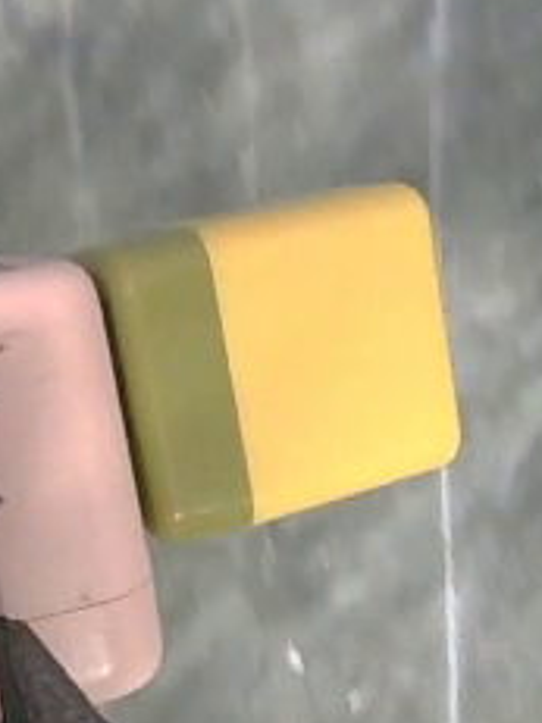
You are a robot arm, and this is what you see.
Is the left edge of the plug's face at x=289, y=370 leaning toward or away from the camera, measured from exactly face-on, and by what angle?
toward the camera by 24°
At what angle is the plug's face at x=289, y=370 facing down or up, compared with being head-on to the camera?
down by 7°
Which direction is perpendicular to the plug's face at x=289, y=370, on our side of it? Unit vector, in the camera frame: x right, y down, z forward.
x=0.39, y=0.11, z=-0.91
